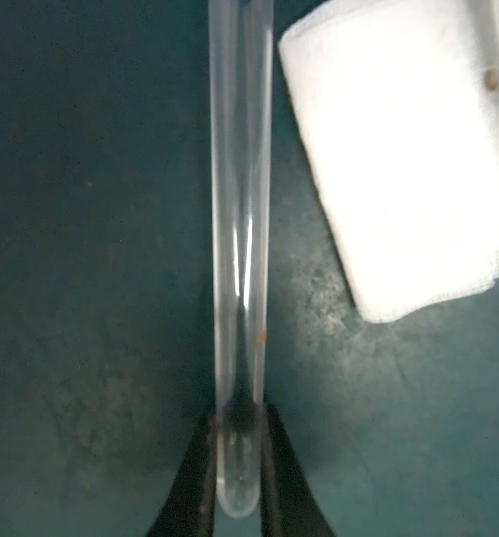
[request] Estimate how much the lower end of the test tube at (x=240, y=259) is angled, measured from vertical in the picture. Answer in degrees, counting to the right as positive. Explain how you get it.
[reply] Ends: lower (x=235, y=517); upper (x=244, y=0)
Result: -1
